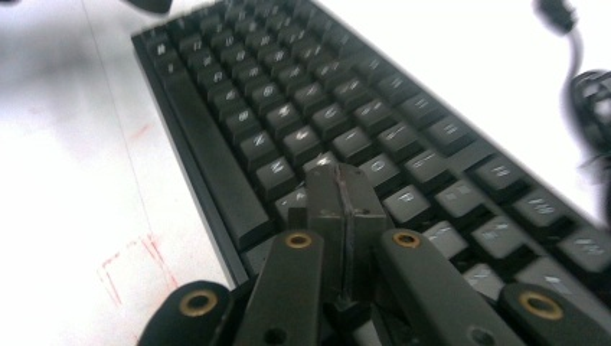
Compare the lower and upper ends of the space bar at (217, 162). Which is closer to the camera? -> the lower end
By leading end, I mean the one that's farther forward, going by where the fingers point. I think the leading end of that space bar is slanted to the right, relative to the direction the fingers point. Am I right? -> no
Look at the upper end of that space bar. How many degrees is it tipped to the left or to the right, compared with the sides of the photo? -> 26 deg to the left
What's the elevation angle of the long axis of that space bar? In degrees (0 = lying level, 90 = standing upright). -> 1 deg
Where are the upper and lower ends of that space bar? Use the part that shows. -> (174, 76) and (256, 241)
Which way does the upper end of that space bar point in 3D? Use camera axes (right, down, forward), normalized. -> x=-0.49, y=-0.70, z=0.53
